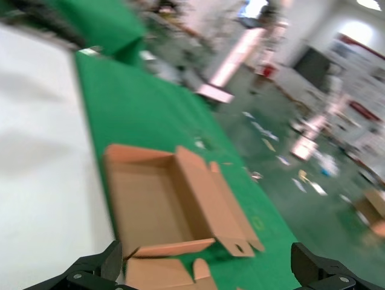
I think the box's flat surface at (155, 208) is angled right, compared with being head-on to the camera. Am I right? Yes.
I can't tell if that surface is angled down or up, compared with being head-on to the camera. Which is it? Up.
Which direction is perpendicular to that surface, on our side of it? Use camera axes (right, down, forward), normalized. [0.55, -0.69, -0.47]
